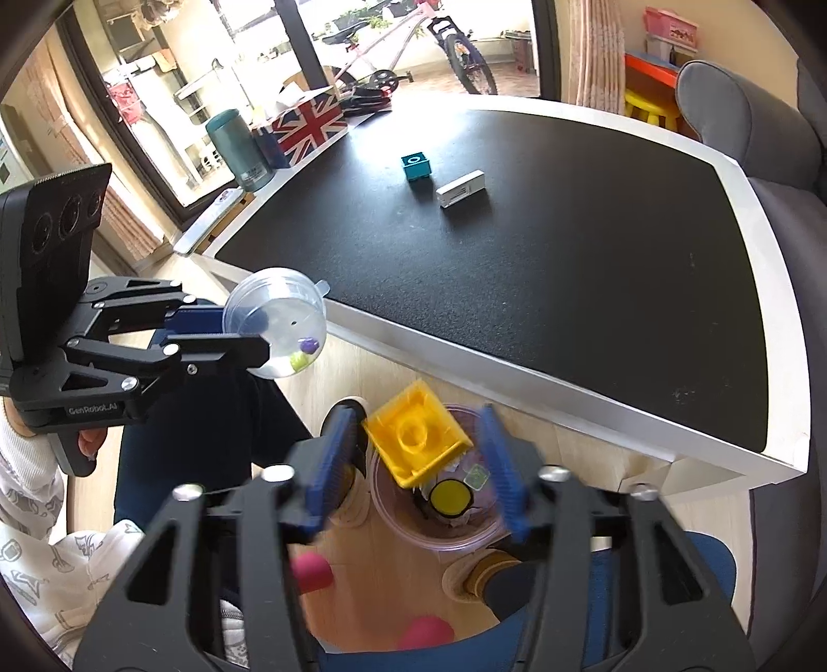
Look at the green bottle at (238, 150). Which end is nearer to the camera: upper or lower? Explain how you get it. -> Ends: upper (216, 114); lower (261, 188)
Axis, lower to upper (right, down, forward): (-0.26, -0.53, -0.81)
Result: The upper end
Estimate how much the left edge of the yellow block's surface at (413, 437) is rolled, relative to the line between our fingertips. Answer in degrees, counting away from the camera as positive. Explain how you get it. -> Normal (right, down, forward): (-0.11, -0.32, -0.94)
Line between the fingertips: (1.00, 0.00, 0.00)
Result: 7
